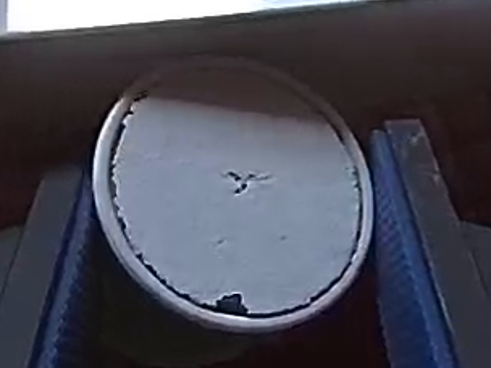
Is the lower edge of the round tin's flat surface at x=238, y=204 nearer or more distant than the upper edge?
Nearer.

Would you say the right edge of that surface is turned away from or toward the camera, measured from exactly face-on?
Away.

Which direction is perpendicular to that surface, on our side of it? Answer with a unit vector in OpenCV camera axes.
(0.27, -0.34, -0.90)

